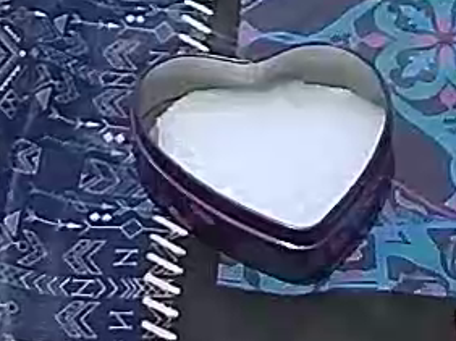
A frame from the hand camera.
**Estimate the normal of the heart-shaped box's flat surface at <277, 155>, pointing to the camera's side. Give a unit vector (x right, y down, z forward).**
[-0.06, -0.68, -0.73]

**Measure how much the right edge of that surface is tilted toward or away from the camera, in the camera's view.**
3 degrees toward the camera

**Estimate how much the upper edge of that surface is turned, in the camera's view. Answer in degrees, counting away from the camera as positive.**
44

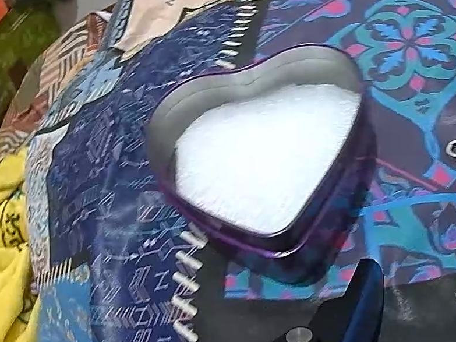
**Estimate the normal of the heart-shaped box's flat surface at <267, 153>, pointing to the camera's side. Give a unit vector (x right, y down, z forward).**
[-0.40, -0.69, -0.61]

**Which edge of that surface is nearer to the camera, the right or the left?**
the right edge

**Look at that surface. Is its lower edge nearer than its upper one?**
yep

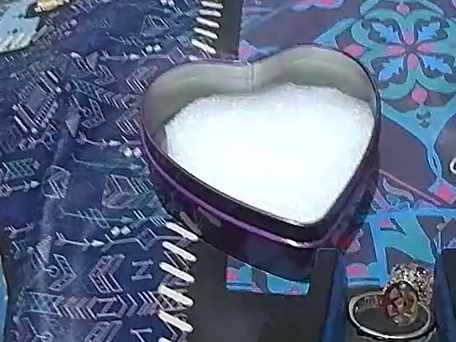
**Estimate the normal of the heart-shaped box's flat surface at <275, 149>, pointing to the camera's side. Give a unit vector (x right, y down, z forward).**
[-0.14, -0.73, -0.67]

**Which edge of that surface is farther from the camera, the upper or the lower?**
the upper edge

